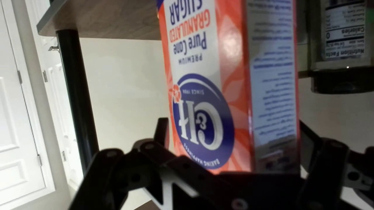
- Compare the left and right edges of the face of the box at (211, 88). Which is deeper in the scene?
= Left.
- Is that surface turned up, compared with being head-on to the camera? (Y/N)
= N
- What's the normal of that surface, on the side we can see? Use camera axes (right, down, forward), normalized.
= (-0.84, 0.15, -0.52)
